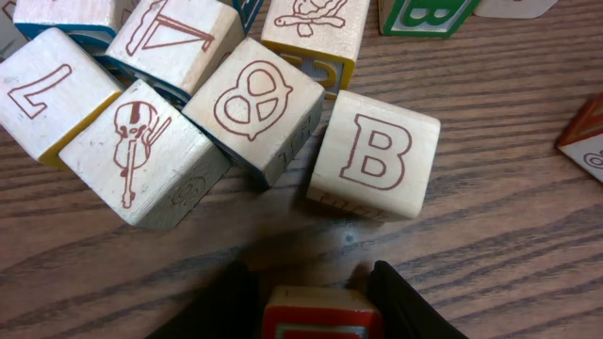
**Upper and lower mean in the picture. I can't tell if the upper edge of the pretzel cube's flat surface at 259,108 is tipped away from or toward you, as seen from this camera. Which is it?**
away

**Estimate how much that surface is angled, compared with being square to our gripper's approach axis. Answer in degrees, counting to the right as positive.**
2

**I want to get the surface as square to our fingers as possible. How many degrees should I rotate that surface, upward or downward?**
turn it down by 37 degrees

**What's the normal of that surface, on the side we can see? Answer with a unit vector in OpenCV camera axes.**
x=0.02, y=-0.19, z=-0.98

